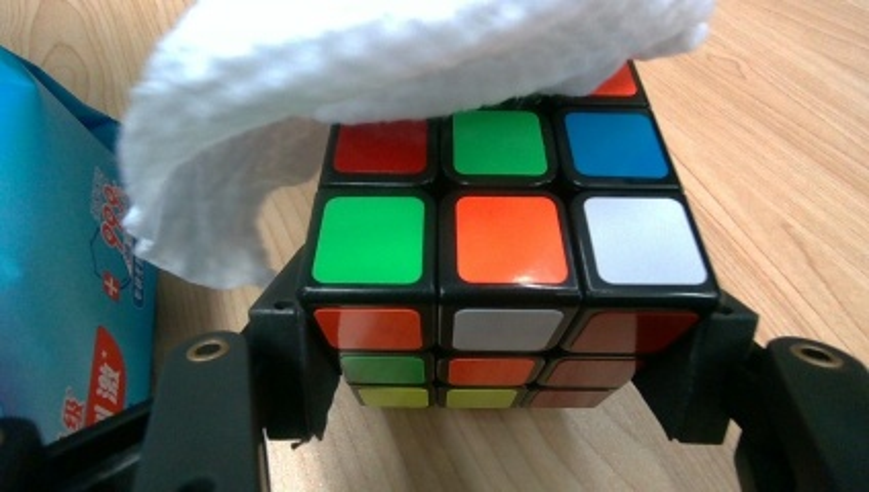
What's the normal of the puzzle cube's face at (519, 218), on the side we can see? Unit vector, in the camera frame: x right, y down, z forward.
(-0.01, -0.50, -0.86)
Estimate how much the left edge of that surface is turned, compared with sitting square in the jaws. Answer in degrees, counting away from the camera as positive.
1
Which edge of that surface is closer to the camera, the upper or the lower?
Lower.
